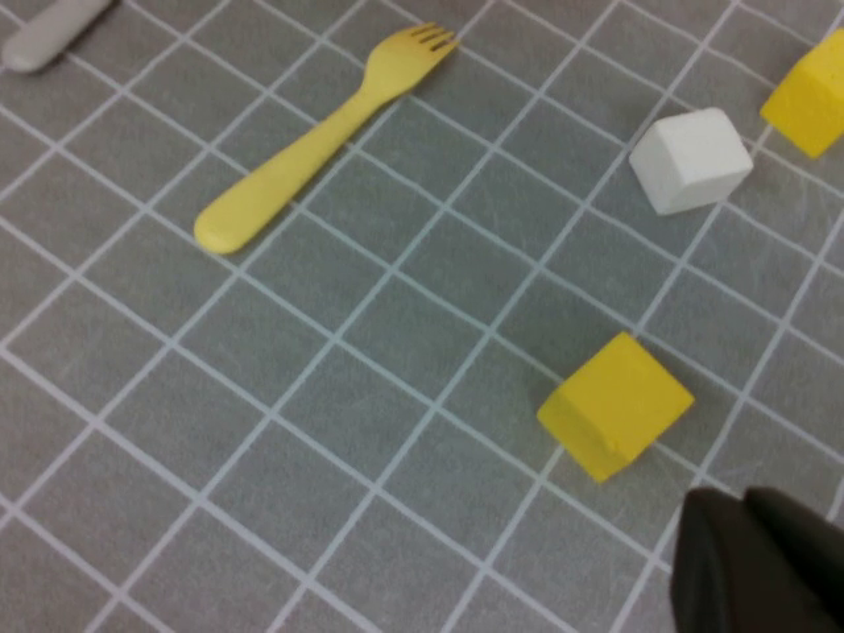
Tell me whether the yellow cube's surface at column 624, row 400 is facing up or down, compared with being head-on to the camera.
up
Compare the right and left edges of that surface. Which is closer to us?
left
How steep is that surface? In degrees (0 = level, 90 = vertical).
2°
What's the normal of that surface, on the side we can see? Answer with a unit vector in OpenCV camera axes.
[0.11, -0.40, -0.91]
